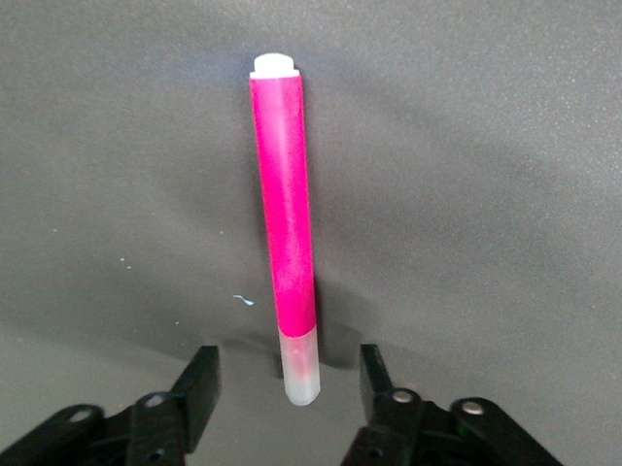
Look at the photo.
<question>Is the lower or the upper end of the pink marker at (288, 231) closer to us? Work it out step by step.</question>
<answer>Ends: lower (303, 405); upper (272, 53)
Axis, upper to lower (right, down, forward): x=0.06, y=0.92, z=0.40
Result: Upper</answer>
